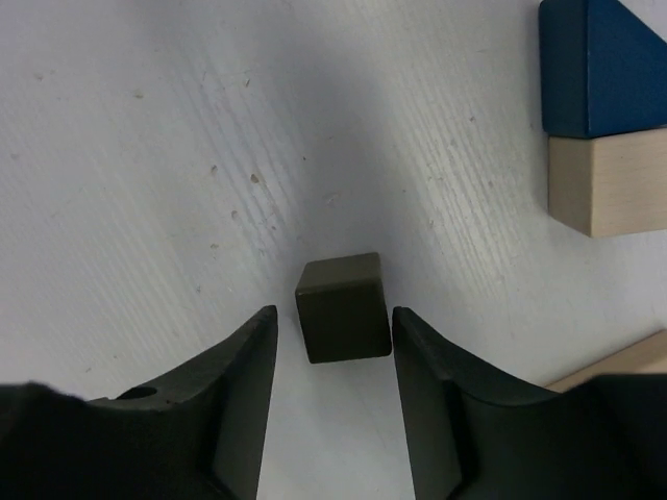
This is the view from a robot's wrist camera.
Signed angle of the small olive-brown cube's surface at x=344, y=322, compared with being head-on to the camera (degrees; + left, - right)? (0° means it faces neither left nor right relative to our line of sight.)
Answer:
6
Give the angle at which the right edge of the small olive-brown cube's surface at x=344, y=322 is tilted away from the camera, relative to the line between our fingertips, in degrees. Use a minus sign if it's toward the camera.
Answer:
-5
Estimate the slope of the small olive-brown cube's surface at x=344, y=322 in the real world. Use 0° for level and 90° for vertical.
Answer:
4 deg
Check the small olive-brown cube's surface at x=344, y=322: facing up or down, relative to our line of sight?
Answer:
Down
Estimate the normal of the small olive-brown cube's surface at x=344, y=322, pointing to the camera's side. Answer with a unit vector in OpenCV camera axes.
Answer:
(-0.11, 0.27, -0.96)
